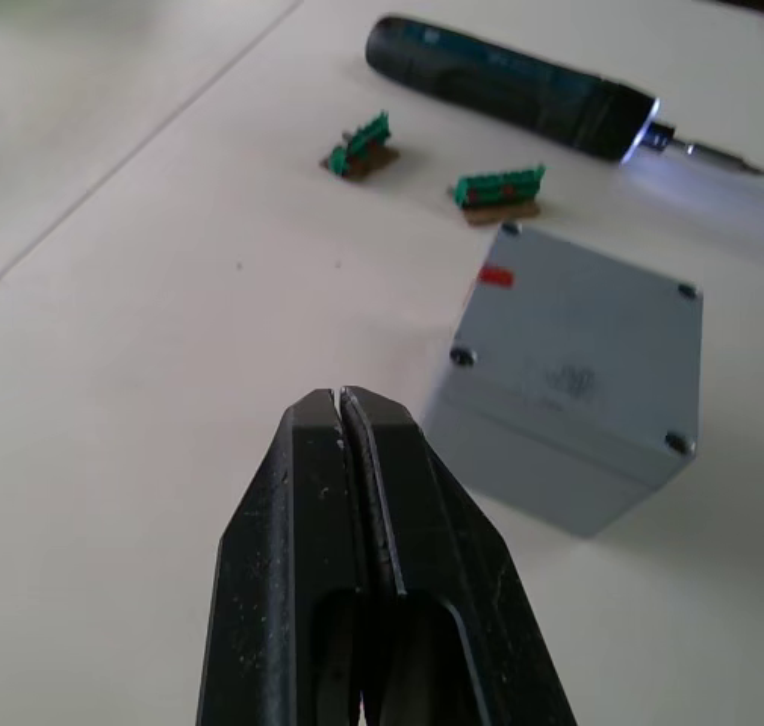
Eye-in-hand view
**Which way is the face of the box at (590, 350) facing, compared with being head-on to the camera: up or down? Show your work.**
Normal (right, down, forward): x=0.20, y=-0.63, z=-0.75
Result: Up

